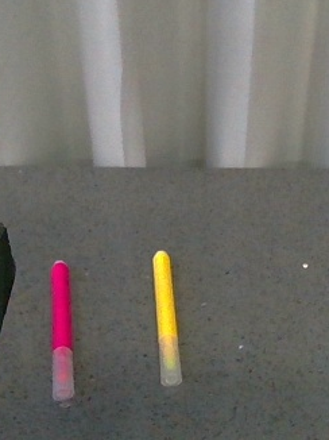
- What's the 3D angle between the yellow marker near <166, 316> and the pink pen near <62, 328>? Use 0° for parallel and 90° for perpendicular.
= 7°
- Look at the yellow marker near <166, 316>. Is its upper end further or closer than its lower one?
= further
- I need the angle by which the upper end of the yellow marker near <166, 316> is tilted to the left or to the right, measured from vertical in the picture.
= to the left by 5°
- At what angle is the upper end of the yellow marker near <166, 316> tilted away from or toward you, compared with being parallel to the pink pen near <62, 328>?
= 0°
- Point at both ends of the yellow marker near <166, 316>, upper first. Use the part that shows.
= <160, 251> and <171, 385>
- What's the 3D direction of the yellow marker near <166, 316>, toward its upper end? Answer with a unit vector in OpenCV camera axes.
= [-0.07, -0.68, 0.73]
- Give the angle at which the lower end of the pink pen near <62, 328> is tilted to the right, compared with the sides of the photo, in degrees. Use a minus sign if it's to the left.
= 2
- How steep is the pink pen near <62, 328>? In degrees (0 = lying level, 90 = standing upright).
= 5°
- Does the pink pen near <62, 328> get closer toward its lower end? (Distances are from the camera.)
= yes
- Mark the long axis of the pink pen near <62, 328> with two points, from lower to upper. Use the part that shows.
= <64, 401> and <60, 261>
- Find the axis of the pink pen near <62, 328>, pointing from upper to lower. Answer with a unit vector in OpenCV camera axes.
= [0.18, 0.67, -0.72]
